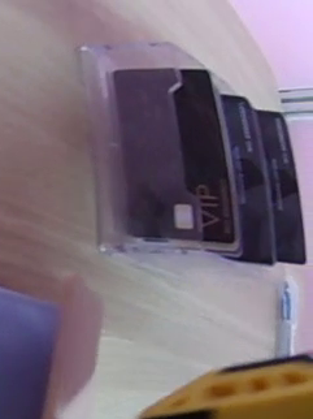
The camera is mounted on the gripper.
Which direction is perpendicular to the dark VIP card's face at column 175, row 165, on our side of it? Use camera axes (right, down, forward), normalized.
x=-0.07, y=-0.18, z=-0.98
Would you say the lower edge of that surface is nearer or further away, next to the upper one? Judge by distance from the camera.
Nearer
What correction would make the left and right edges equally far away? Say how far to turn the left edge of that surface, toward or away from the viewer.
Turn it 2° toward the viewer
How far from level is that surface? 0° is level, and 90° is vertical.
67°
